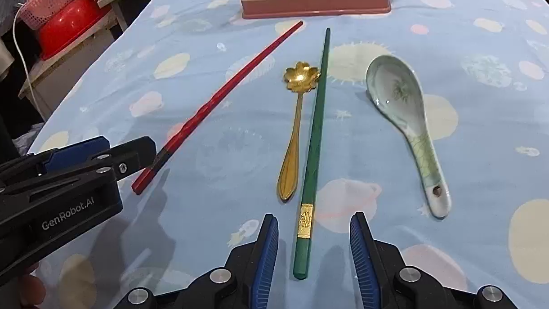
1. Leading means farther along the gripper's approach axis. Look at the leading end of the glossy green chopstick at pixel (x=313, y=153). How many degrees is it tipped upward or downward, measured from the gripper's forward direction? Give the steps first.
Ends: upper (x=328, y=28); lower (x=298, y=279)
Axis, lower to upper (right, down, forward): (0.18, -0.79, 0.59)
Fingers: (0.13, -0.26, 0.96)
Result: 37° upward
